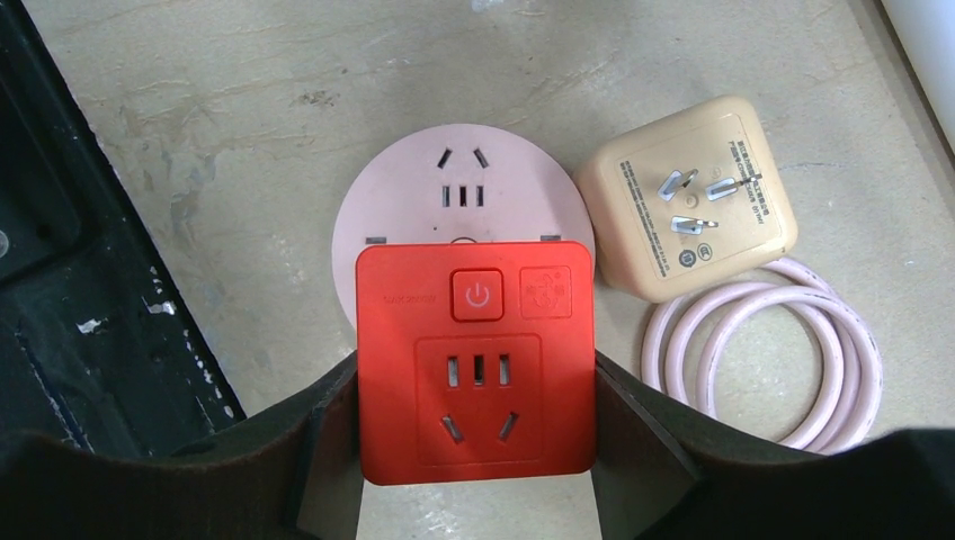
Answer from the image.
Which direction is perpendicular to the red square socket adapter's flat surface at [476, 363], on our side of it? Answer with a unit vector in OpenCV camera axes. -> [0.02, -0.17, -0.98]
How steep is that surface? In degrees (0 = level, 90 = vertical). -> 10°
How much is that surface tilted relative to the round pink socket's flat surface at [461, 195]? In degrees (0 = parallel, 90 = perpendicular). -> 10°
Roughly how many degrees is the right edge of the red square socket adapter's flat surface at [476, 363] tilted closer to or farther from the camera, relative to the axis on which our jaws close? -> 2° farther
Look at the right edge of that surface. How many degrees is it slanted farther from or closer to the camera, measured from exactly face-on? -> 1° farther
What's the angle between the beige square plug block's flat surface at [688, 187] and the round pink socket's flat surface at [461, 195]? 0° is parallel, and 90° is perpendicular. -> 5°
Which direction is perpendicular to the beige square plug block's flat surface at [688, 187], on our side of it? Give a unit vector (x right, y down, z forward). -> [-0.07, 0.03, -1.00]
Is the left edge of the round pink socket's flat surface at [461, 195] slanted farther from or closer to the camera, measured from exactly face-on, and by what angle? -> 2° farther
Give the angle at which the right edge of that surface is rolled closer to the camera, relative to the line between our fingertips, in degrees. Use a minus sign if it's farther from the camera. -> -1
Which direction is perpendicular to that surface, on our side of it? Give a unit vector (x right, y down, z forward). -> [0.01, -0.01, -1.00]
